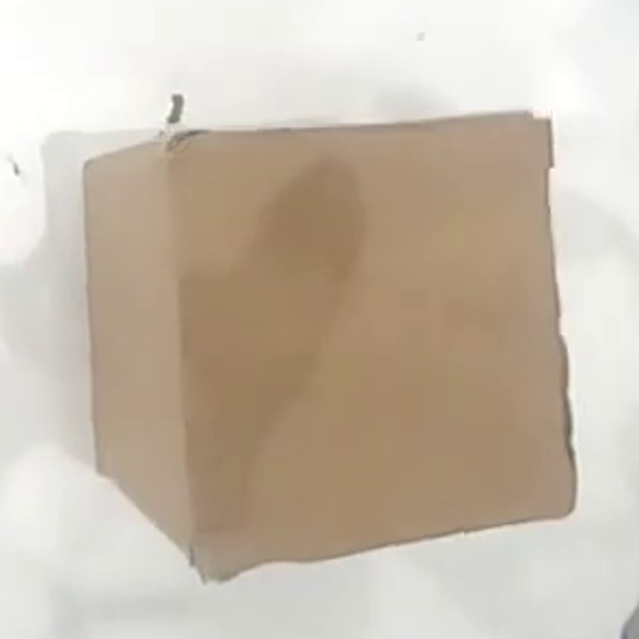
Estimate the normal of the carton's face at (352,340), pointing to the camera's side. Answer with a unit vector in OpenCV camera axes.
[0.39, 0.08, -0.92]
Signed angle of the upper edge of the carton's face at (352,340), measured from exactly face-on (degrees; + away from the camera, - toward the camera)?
-6
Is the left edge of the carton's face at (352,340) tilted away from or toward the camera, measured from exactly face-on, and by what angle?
toward by 25°
